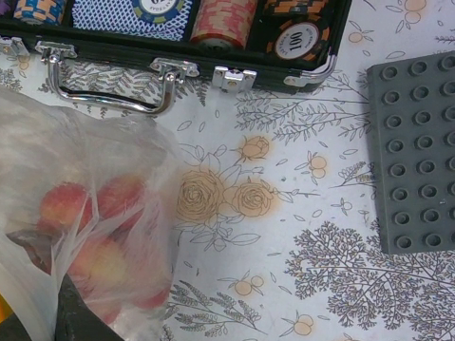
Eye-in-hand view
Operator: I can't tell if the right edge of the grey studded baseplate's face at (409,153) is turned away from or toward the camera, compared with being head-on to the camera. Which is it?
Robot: Away.
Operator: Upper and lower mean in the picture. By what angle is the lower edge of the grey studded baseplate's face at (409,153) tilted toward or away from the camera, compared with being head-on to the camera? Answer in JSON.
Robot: {"direction": "toward", "degrees": 6}
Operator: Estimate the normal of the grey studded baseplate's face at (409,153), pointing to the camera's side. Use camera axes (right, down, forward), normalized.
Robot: [0.12, -0.09, -0.99]
